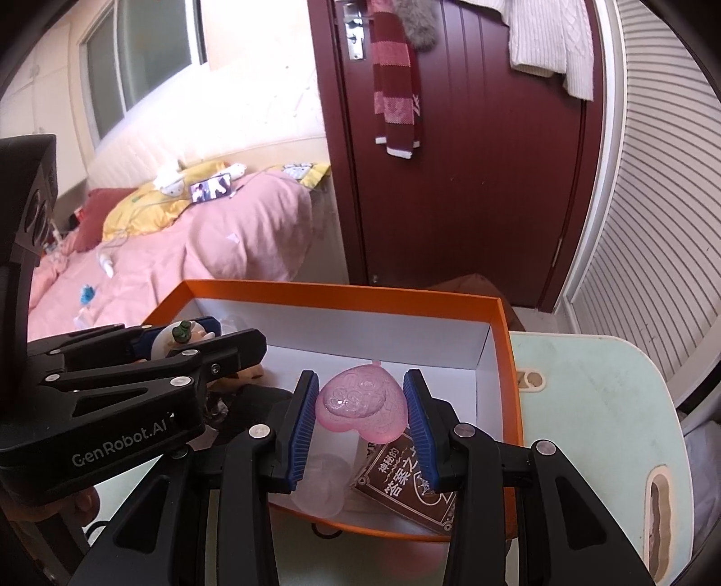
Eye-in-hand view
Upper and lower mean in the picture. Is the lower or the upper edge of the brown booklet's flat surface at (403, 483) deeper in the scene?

Upper.

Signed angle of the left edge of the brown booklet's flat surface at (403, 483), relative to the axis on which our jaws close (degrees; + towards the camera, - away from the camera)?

0

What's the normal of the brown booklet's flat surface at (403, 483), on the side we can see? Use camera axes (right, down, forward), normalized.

(0.01, -0.77, -0.64)

